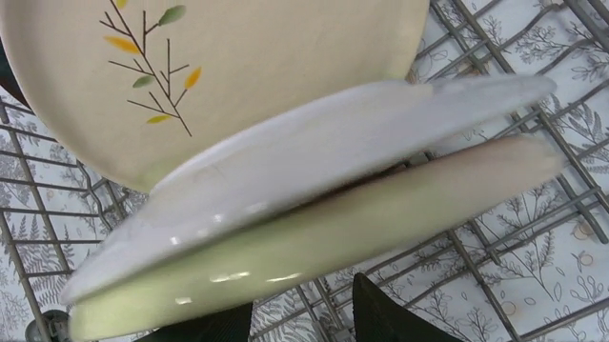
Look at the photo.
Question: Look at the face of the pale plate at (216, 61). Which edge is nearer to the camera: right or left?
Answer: the left edge

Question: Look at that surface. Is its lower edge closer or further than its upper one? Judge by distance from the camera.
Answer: further

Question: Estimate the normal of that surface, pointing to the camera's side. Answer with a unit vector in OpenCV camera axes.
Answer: [0.32, 0.71, -0.62]

